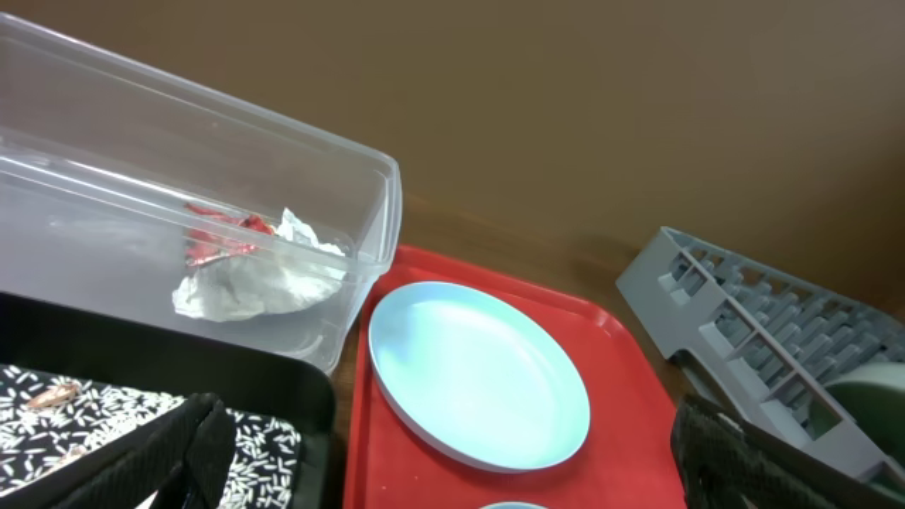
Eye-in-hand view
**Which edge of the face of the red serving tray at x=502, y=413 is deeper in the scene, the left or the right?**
Right.

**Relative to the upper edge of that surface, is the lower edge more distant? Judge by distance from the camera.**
No.

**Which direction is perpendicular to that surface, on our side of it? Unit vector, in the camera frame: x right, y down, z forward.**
(0.40, -0.79, -0.46)

